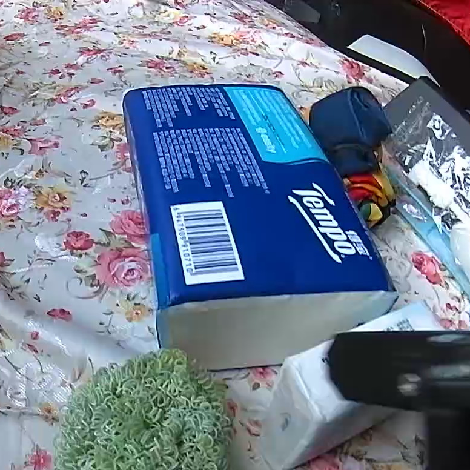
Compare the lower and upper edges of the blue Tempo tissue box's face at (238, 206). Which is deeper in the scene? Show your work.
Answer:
Normal (right, down, forward): x=0.12, y=-0.68, z=-0.72
Result: upper
